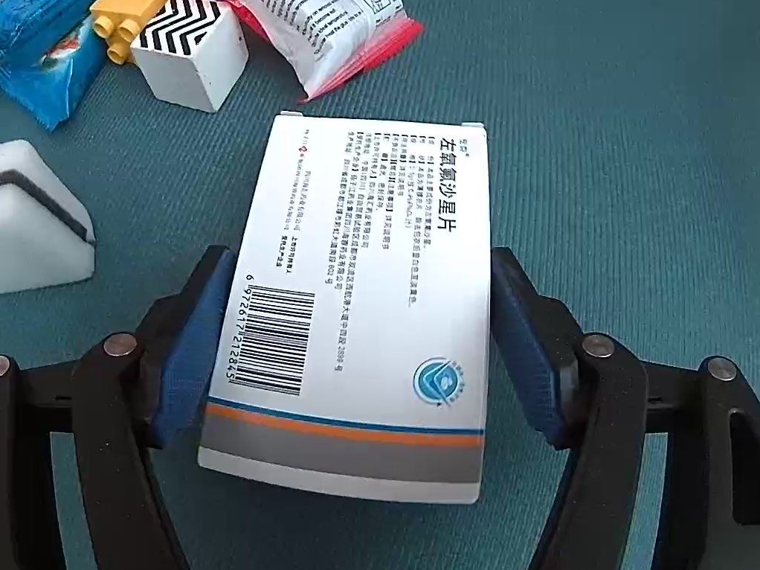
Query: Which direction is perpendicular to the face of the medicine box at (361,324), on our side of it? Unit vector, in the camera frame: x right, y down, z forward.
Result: (0.00, -0.30, -0.95)
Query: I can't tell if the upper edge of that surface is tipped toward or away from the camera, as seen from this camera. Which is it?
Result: away
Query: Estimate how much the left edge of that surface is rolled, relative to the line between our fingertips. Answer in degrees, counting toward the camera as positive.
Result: -3
